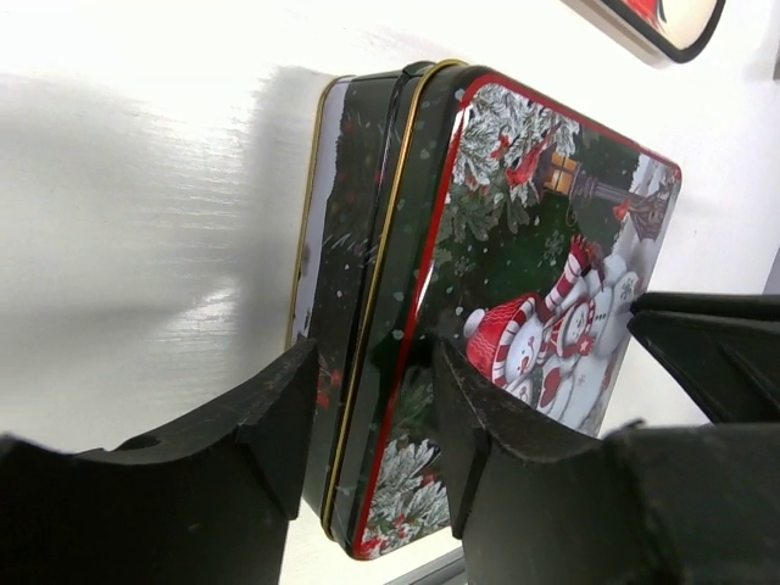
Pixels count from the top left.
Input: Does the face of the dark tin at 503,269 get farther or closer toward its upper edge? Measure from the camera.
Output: Closer.
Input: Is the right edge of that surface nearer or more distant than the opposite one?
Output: More distant.
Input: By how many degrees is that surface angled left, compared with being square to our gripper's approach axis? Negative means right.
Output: -41
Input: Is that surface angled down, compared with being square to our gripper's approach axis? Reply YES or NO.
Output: NO
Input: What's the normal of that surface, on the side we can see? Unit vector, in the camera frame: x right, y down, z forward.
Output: (0.61, 0.31, -0.73)
